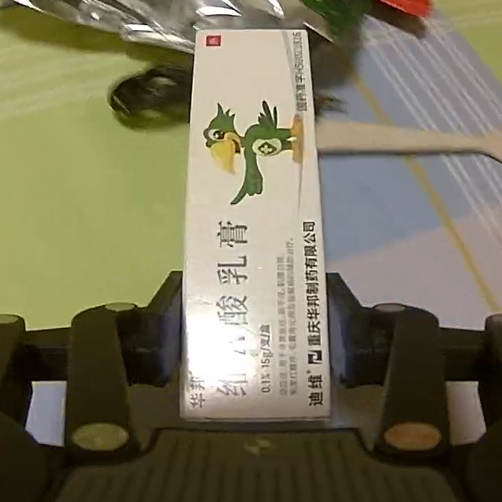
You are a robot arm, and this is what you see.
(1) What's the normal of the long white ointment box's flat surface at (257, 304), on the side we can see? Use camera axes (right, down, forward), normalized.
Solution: x=0.01, y=-0.30, z=-0.95
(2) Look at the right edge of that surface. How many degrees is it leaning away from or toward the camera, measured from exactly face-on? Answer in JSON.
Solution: {"direction": "away", "degrees": 1}
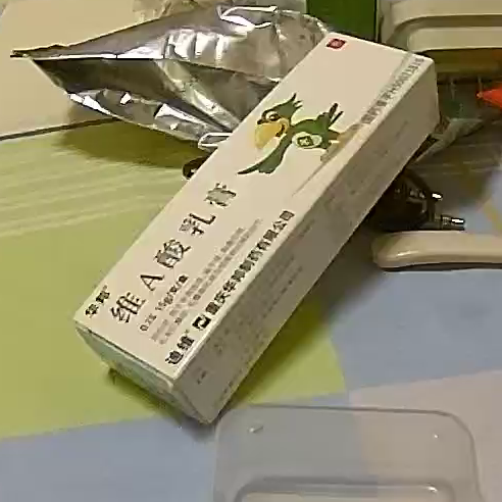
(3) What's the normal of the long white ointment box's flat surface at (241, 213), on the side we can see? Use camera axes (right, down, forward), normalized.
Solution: x=-0.24, y=-0.59, z=-0.77
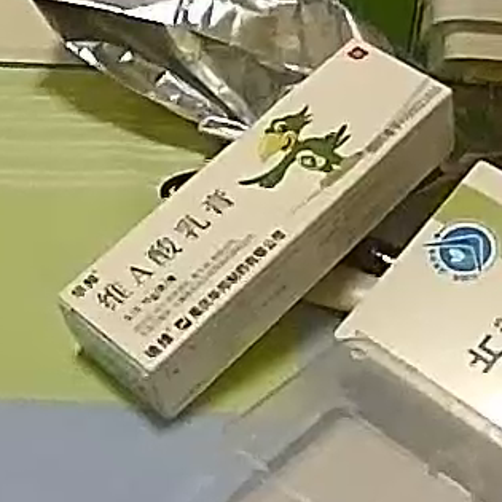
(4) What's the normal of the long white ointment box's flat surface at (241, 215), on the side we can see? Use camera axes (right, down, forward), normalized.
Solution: x=-0.13, y=-0.59, z=-0.80
